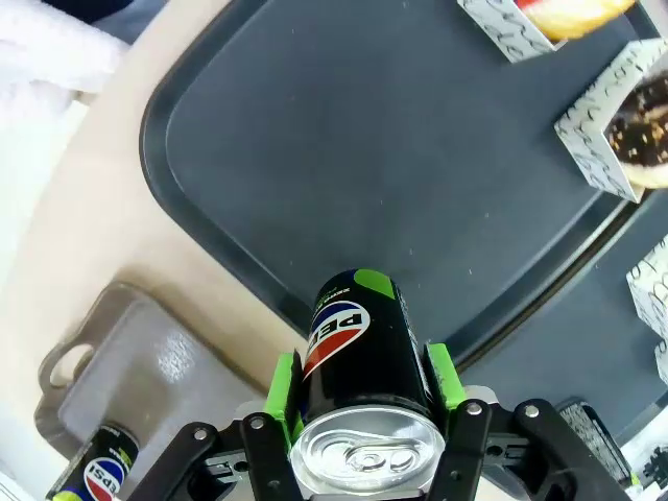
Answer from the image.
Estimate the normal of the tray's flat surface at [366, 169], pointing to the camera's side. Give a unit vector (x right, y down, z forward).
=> [-0.03, 0.34, -0.94]
